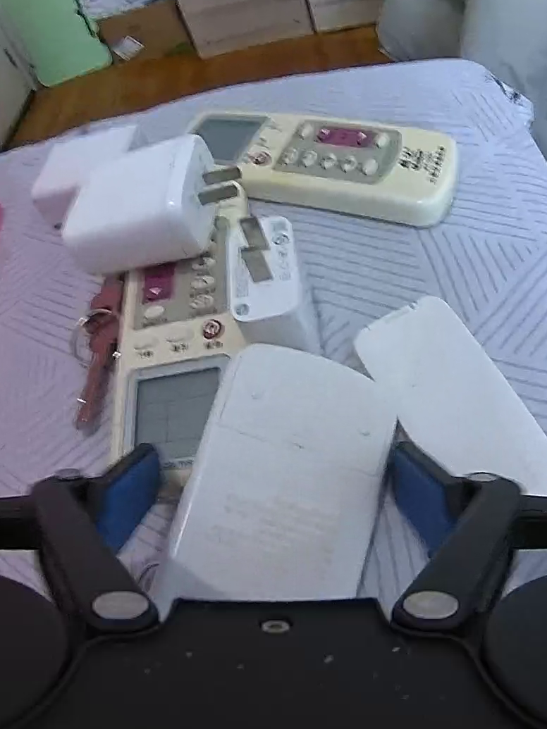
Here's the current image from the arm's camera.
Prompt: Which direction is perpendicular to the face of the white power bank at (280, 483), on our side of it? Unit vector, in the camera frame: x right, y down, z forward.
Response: (0.12, -0.38, -0.92)

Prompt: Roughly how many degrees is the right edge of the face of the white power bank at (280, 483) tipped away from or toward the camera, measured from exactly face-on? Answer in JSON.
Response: {"direction": "away", "degrees": 7}

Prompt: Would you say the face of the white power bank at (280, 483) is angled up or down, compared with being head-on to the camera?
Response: up

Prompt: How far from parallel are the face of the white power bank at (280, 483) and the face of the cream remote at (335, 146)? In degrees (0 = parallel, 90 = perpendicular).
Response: 21°

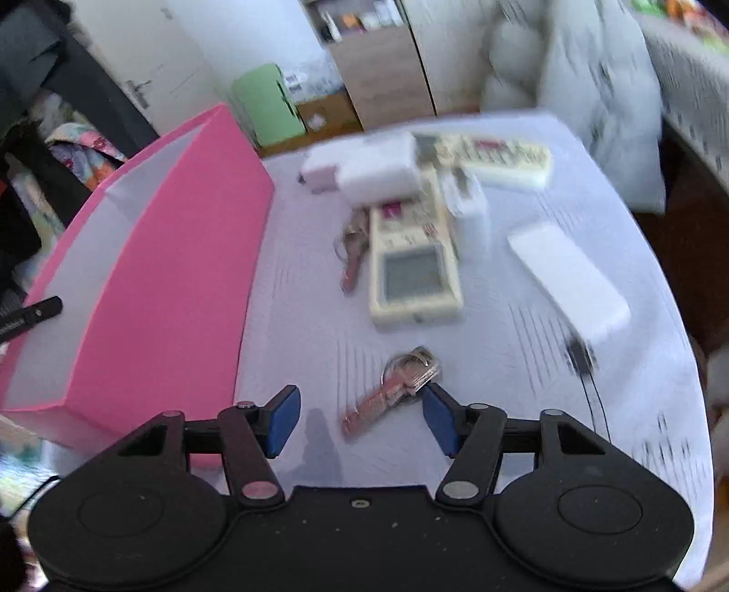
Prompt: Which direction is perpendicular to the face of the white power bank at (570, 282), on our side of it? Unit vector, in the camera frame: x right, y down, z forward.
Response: (-0.36, -0.57, -0.74)

